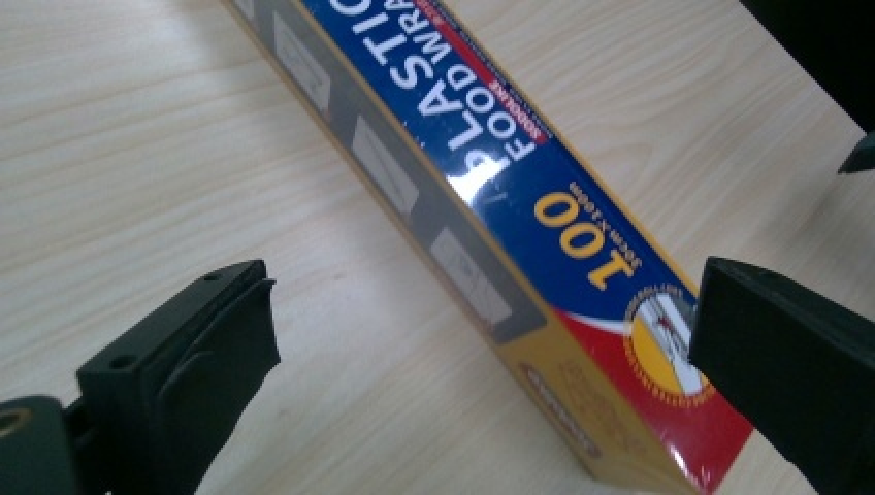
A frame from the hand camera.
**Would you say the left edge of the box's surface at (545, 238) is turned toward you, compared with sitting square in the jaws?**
Yes

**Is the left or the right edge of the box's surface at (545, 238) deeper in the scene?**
Right

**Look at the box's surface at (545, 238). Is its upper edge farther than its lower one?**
Yes

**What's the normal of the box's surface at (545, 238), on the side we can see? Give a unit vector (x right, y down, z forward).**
[0.21, -0.35, -0.91]

